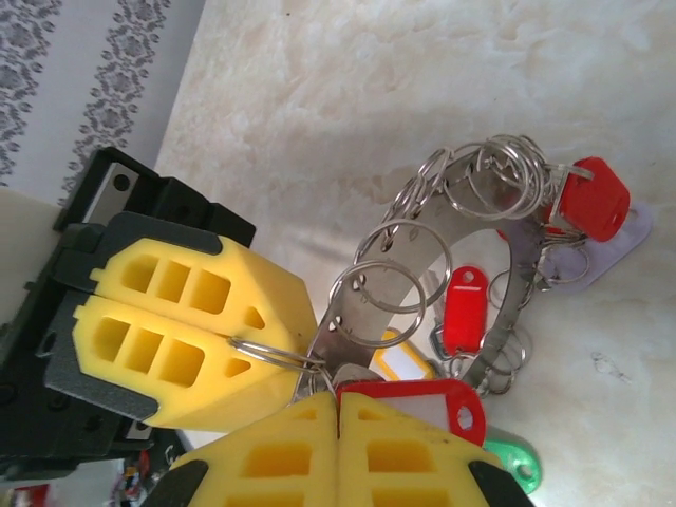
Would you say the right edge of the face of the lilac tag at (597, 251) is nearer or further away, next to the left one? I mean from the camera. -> nearer
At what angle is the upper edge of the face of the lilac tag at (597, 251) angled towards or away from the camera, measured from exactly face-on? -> 12° away from the camera
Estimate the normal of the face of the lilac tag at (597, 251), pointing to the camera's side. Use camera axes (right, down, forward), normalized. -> (-0.71, -0.20, -0.68)
